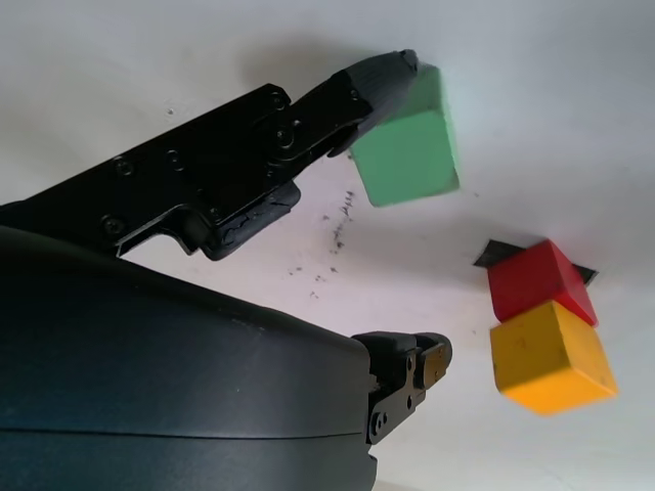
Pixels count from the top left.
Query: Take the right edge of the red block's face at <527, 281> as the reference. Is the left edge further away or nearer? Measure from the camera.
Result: Further away.
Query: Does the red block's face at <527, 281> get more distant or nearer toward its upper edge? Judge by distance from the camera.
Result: More distant.
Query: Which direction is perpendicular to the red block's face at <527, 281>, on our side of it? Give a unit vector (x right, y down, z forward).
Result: x=-0.73, y=-0.57, z=-0.38
